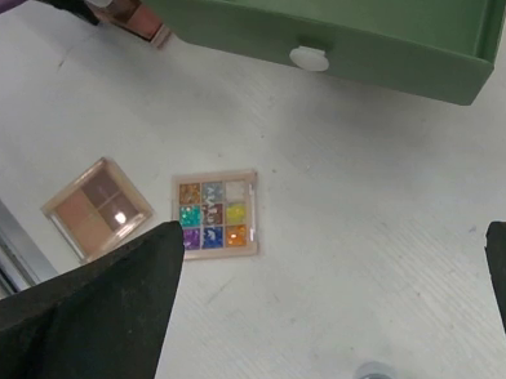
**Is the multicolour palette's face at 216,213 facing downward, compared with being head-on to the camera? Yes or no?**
No

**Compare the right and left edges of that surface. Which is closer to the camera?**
Right

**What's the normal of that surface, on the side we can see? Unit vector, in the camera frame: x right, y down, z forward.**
x=-0.20, y=-0.25, z=-0.95

